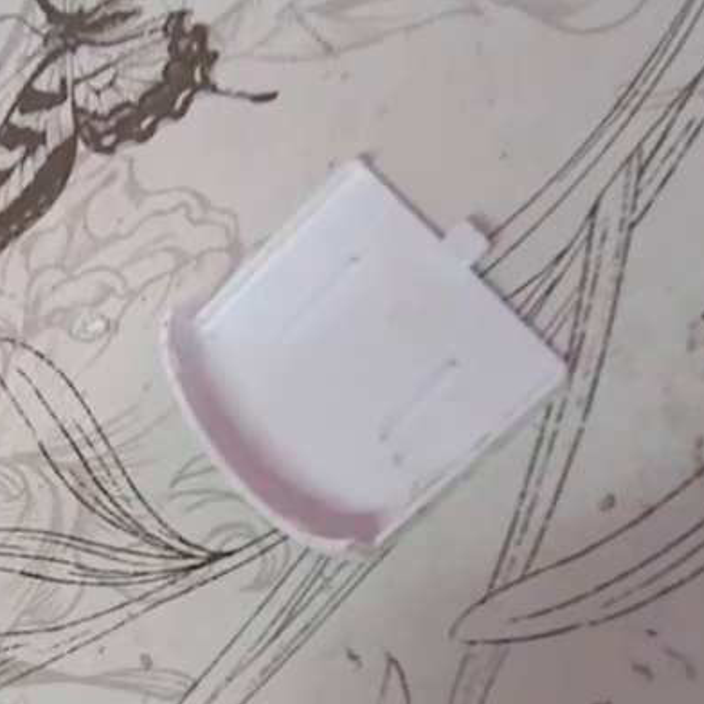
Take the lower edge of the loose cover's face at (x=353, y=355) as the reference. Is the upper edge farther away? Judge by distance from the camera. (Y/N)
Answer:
Y
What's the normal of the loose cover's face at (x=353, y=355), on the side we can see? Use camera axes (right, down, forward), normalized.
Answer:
x=-0.33, y=-0.39, z=-0.86
